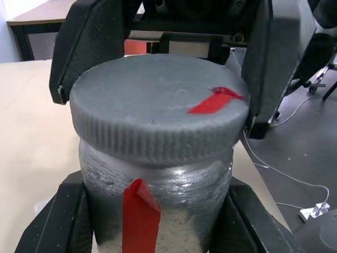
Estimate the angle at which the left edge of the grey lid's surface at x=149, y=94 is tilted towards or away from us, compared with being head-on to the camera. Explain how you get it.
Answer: Normal (right, down, forward): x=0.07, y=-0.82, z=-0.56
Result: Towards us by 3°
